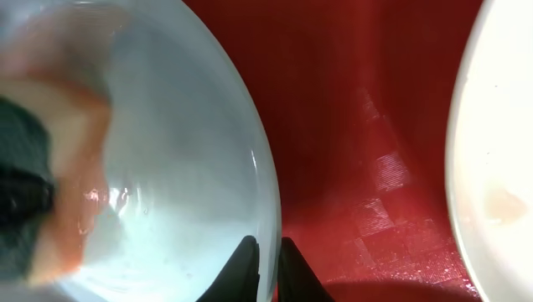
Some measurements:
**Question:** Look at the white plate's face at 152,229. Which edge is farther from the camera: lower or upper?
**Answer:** the lower edge

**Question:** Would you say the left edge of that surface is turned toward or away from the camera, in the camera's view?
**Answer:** away from the camera

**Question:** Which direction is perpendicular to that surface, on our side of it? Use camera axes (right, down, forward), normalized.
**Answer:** x=-0.21, y=0.19, z=-0.96

